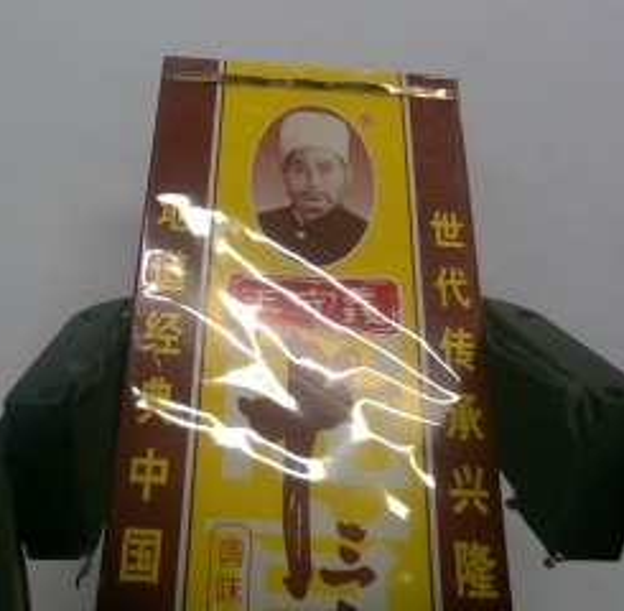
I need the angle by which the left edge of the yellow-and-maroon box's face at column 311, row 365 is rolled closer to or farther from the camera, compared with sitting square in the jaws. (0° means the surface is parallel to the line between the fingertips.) closer by 1°
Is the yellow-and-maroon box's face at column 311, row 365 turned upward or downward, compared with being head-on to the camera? up
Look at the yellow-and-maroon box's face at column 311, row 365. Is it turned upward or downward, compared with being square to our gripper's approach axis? up
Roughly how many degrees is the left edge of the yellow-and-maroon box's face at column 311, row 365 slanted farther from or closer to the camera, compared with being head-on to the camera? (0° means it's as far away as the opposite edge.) closer by 8°
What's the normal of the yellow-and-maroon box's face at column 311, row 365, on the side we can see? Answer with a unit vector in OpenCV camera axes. x=0.13, y=-0.31, z=-0.94
